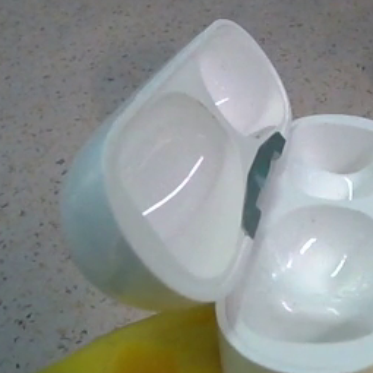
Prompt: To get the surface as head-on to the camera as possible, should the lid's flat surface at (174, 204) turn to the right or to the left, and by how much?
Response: Turn it left by 45°

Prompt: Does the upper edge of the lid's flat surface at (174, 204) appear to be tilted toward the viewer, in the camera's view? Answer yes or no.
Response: No

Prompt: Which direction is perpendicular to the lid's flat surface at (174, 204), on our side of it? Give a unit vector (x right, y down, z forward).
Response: [0.68, -0.34, -0.65]

